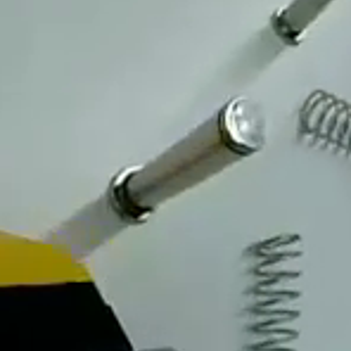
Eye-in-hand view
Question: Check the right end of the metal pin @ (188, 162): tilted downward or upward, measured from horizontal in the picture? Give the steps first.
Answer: Ends: right (263, 114); left (111, 206)
Result: Up

